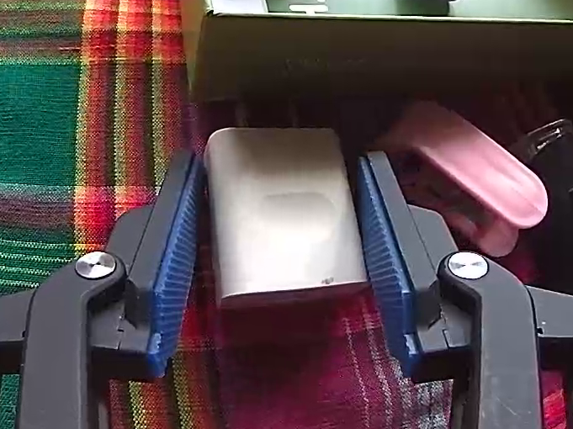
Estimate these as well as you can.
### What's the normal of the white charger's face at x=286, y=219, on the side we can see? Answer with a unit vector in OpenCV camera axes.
(0.19, -0.35, -0.92)

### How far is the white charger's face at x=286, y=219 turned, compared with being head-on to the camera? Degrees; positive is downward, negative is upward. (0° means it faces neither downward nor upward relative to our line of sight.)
-20

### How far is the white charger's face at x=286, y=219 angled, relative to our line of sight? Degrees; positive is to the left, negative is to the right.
-11

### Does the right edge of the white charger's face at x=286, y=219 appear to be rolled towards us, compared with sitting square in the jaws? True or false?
False

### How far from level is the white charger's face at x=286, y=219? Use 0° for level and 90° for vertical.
4 degrees

